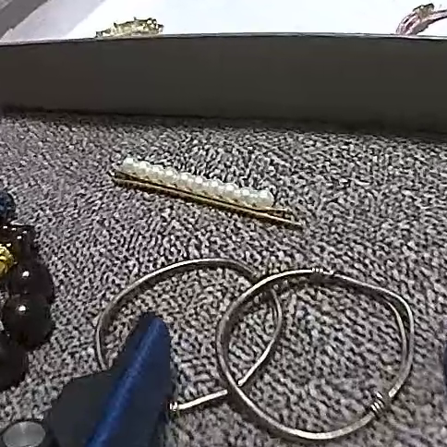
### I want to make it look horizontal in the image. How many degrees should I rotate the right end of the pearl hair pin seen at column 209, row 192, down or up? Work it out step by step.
Ends: right column 305, row 216; left column 114, row 167
Result: Turn it up by 14 deg.

